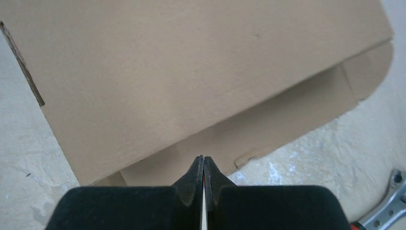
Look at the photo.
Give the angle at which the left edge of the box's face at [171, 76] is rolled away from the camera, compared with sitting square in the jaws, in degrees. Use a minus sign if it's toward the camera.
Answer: -7
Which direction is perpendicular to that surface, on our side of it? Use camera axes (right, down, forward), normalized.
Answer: x=0.10, y=-0.01, z=-0.99
